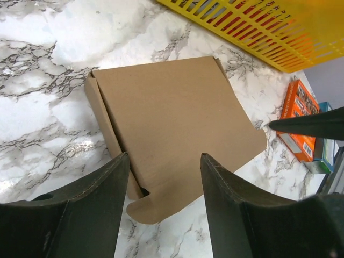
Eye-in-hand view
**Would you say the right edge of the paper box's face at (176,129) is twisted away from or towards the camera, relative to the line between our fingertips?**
Away.

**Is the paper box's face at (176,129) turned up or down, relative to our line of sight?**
Up.

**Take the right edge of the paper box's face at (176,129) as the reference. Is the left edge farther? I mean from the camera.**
No.

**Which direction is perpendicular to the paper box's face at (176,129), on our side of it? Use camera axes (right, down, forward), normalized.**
[0.48, -0.34, -0.81]

